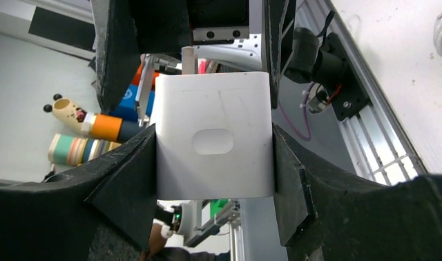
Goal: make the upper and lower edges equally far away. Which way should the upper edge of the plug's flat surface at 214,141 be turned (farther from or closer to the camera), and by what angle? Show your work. Normal (right, down, forward): [-0.07, -0.03, -1.00]
Result: 0°
